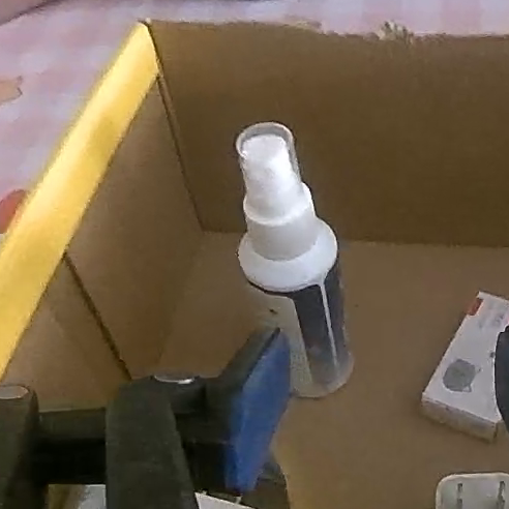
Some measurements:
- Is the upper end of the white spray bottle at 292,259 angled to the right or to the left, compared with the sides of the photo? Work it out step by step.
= Ends: upper 258,124; lower 328,394
Result: To the left
